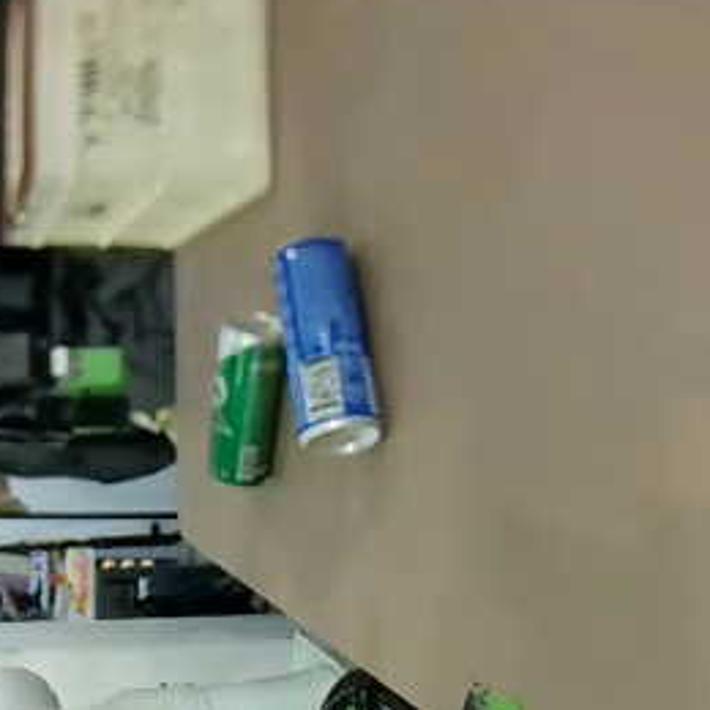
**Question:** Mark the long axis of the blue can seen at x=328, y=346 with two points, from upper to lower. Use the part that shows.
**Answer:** x=310, y=239 and x=344, y=454

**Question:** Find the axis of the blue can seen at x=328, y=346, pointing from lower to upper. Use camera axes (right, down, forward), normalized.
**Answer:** x=-0.15, y=-0.91, z=0.39

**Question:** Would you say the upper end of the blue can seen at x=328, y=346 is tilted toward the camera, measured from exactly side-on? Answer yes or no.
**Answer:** no

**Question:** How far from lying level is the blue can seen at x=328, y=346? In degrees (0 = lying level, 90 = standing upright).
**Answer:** 0°

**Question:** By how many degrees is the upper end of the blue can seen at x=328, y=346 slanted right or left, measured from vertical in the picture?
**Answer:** left by 9°

